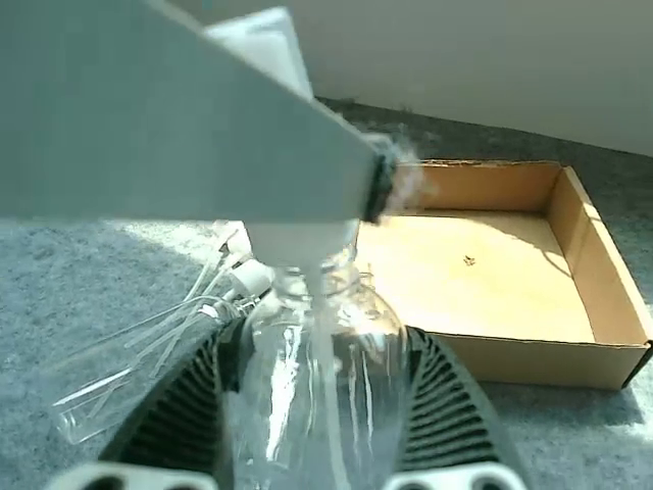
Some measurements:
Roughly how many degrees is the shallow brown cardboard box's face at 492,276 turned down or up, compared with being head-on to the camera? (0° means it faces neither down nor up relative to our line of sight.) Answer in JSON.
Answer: {"direction": "up", "degrees": 45}
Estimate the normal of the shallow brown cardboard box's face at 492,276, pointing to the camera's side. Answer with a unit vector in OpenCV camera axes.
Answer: [-0.06, -0.75, -0.66]
